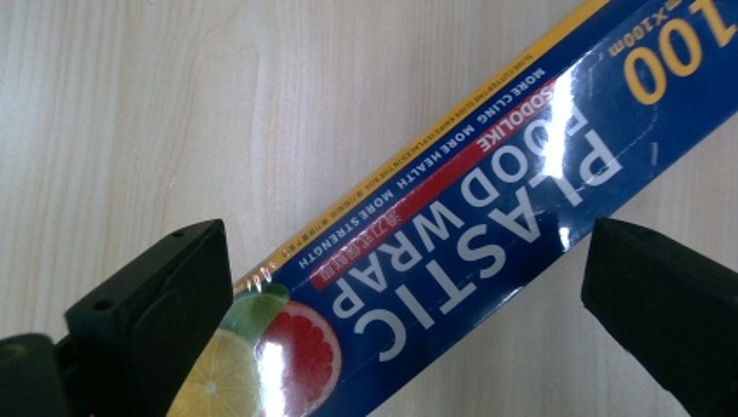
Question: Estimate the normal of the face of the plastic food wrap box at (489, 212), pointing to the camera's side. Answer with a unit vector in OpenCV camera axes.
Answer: [0.03, -0.01, -1.00]

